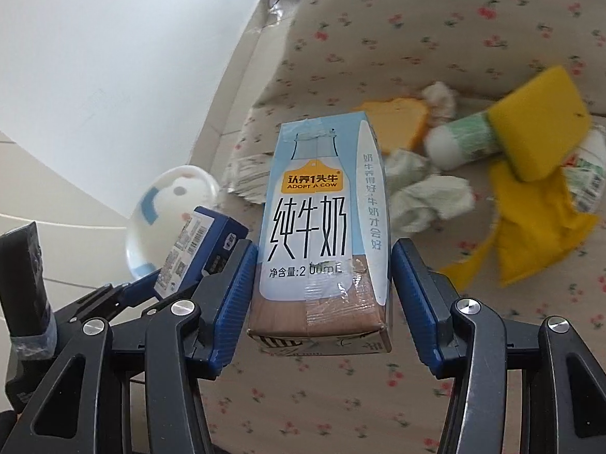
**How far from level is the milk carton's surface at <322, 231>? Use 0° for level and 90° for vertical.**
14 deg

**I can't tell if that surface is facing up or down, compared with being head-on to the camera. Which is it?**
up

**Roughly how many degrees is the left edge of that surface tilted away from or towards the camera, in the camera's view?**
12 deg away

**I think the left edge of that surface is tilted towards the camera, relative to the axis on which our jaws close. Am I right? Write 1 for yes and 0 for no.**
0

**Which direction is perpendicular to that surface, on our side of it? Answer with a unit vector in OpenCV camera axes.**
x=-0.23, y=-0.46, z=-0.86

